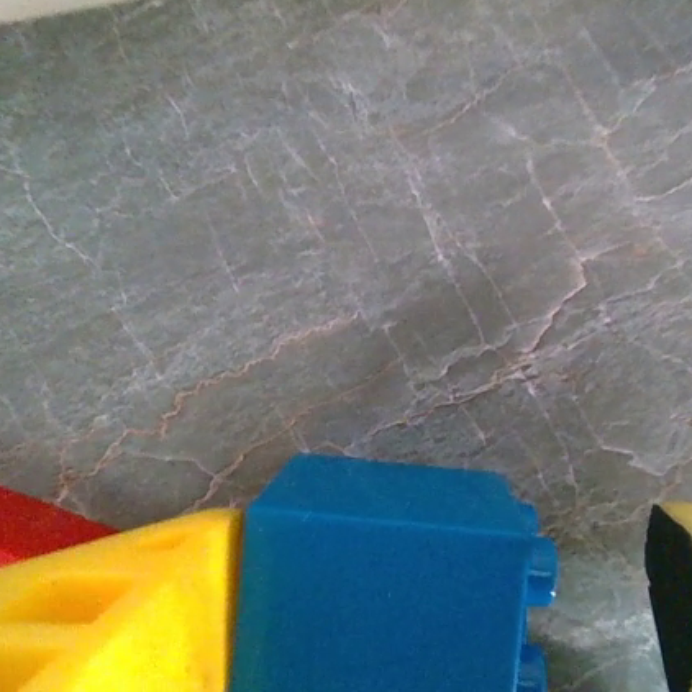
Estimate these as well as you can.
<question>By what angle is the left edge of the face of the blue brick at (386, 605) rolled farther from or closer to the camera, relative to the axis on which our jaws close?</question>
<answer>closer to the camera by 2°</answer>
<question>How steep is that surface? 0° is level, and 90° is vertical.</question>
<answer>1°</answer>
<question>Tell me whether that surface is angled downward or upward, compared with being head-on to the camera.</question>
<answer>downward</answer>
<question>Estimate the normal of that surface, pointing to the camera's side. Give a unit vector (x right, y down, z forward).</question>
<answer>x=-0.13, y=0.08, z=-0.99</answer>
